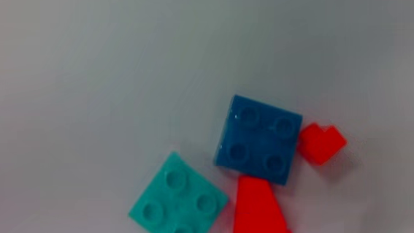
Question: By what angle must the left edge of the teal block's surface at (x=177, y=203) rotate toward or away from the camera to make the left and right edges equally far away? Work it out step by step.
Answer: Normal (right, down, forward): [0.07, -0.13, -0.99]
Result: 0°

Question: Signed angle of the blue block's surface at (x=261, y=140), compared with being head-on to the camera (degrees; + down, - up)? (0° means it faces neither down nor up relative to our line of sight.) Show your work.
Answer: Normal (right, down, forward): [0.07, -0.06, -1.00]
Result: -1

